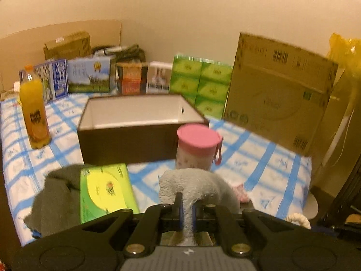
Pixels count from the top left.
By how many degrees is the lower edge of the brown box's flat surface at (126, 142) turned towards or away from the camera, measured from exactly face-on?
away by 33 degrees
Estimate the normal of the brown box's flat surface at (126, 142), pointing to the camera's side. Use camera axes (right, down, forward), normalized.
x=0.30, y=0.52, z=-0.80
